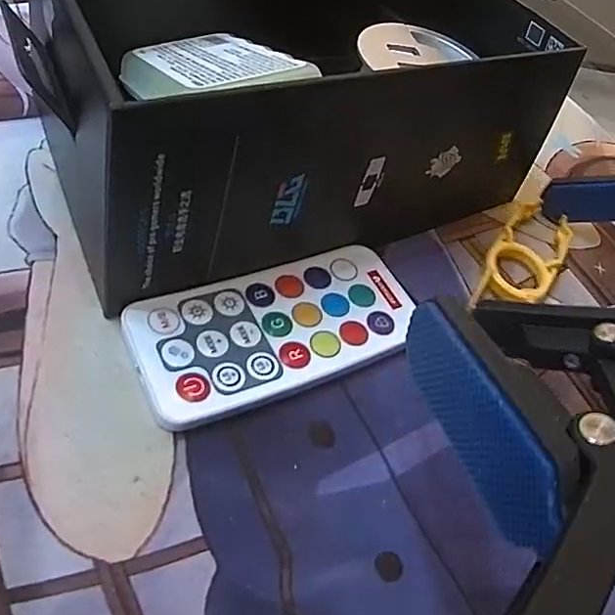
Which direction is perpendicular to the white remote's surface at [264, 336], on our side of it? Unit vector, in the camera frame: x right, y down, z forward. x=0.25, y=-0.59, z=-0.77
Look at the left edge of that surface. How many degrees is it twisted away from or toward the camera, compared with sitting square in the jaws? 4 degrees toward the camera
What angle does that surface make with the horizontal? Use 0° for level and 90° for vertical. 1 degree
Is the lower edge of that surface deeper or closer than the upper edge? Closer
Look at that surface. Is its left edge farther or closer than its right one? Closer
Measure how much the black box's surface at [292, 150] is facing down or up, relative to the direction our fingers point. 22 degrees down
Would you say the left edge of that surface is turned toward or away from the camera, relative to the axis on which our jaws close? Toward the camera
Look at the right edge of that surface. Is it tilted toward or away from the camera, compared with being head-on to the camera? Away from the camera
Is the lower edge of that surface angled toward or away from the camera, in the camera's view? Away from the camera
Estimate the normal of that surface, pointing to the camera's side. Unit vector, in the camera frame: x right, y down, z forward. x=0.48, y=0.76, z=-0.44
